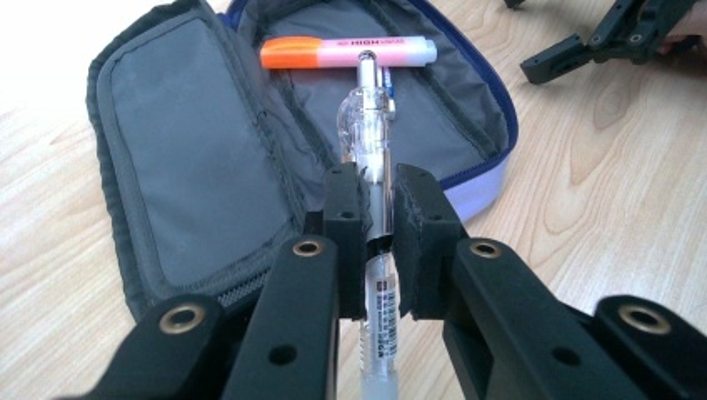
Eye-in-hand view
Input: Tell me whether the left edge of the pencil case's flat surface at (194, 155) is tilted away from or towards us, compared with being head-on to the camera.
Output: Away.
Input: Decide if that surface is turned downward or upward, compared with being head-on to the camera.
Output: Up.
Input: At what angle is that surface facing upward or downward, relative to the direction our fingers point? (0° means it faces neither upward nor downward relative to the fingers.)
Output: 36° up.
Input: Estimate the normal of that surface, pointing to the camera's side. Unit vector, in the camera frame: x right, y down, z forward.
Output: (-0.17, -0.32, -0.93)
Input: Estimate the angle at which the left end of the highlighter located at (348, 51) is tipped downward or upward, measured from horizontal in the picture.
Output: 1° down.
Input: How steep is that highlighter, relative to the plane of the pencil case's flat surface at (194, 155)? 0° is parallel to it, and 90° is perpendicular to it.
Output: 10°.
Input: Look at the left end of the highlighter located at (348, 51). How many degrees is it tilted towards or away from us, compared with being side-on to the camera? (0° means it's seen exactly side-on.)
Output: 0°.
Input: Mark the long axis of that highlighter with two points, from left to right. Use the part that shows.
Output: (260, 53) and (436, 49)
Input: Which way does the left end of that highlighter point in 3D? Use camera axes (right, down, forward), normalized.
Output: (-1.00, 0.03, -0.01)
